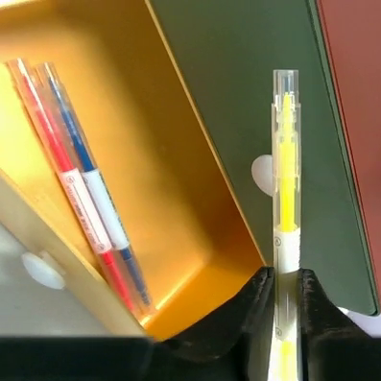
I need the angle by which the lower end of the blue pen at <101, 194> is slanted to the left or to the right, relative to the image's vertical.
to the right by 23 deg

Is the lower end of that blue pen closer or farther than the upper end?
farther

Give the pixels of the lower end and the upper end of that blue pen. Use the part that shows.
<148, 305> and <45, 63>

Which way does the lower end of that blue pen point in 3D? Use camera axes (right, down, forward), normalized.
[0.27, 0.92, 0.27]

